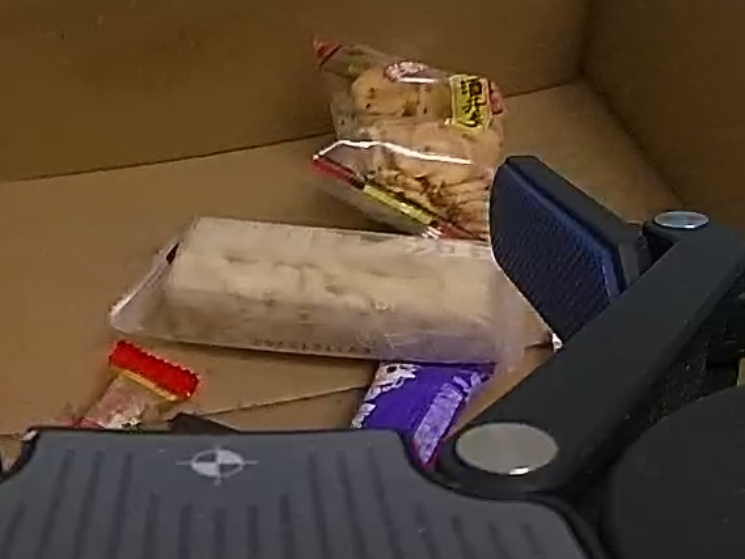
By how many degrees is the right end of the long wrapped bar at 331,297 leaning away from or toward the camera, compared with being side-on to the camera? toward the camera by 9°
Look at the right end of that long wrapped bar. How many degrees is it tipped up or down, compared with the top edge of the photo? down by 5°
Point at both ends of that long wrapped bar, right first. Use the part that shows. 548,309 and 114,272
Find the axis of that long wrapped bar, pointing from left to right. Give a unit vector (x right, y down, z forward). x=0.99, y=0.08, z=-0.11
